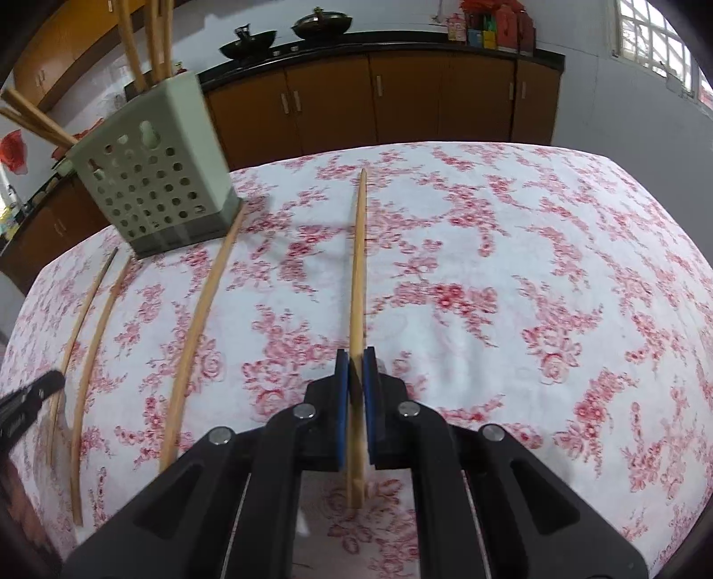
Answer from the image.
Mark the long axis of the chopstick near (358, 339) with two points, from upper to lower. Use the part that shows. (361, 168) and (354, 508)
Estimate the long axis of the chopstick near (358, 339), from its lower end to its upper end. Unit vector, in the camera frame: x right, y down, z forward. (0.02, -0.77, 0.64)
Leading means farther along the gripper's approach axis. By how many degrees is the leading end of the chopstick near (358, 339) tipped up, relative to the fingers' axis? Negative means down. 36
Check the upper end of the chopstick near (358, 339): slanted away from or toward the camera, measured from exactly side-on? Away
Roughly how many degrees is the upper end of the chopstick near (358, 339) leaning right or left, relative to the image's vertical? Right by 1 degree
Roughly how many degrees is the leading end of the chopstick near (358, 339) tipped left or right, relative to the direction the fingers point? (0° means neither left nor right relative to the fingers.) Right by 2 degrees
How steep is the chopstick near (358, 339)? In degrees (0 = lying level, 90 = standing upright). 1 degree
